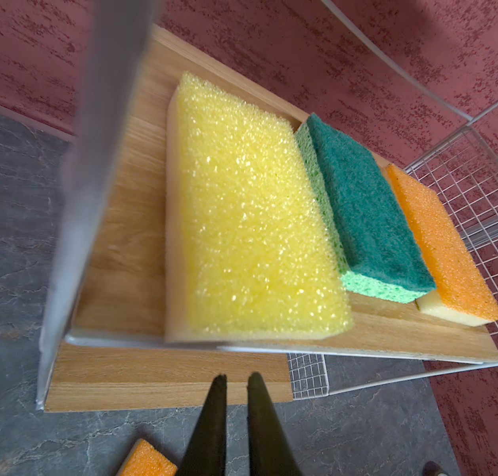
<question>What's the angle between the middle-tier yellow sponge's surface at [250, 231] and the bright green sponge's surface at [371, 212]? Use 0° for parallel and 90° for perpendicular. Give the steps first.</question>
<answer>Normal (right, down, forward): x=0.52, y=-0.48, z=-0.71
Other normal: x=0.54, y=-0.49, z=-0.69
Result: 2°</answer>
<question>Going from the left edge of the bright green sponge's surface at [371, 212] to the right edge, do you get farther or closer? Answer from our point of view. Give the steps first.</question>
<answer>Normal (right, down, forward): x=0.54, y=-0.49, z=-0.69
Result: farther</answer>
